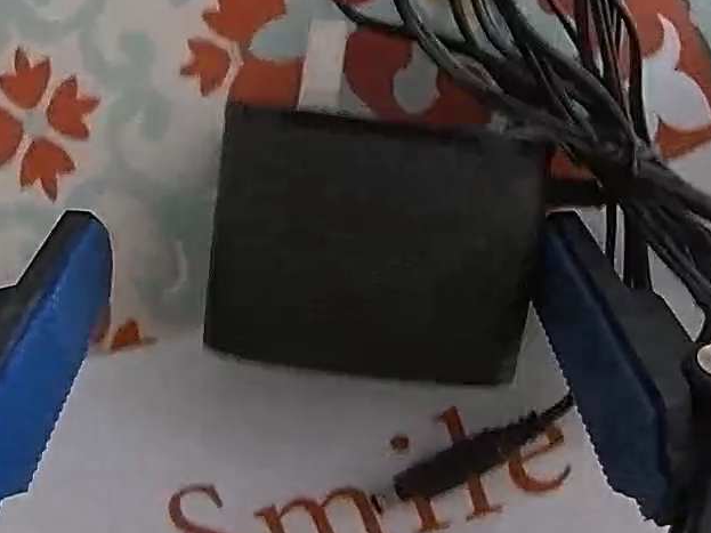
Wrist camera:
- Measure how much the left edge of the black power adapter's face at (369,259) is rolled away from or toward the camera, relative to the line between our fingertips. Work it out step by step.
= Normal (right, down, forward): (0.00, 0.15, -0.99)
Line between the fingertips: (1.00, -0.01, 0.07)
Result: 4 deg away
